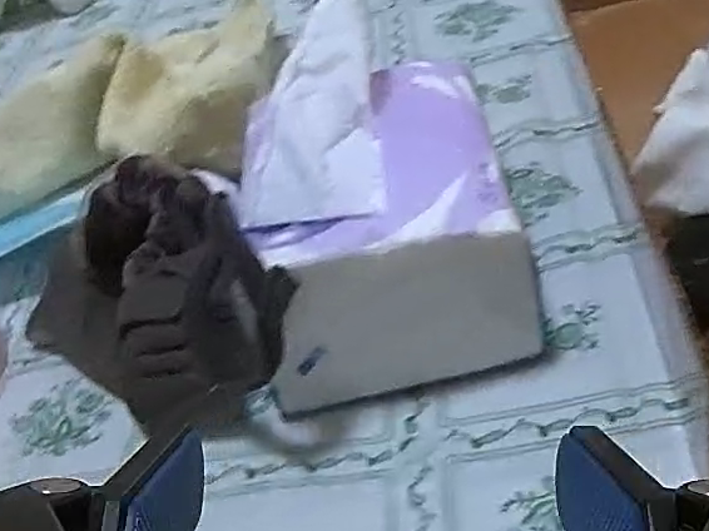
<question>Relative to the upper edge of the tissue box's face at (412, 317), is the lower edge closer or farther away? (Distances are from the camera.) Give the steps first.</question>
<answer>Normal (right, down, forward): [0.03, 0.57, -0.82]
Result: Farther away.</answer>
